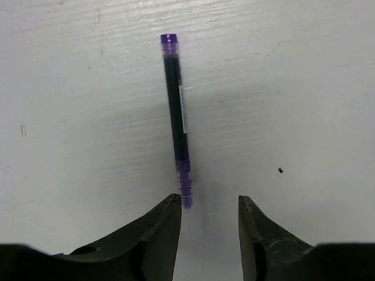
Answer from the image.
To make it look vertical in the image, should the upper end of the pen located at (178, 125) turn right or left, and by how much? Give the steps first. Ends: upper (168, 34); lower (187, 208)
Result: Turn it right by 6 degrees.
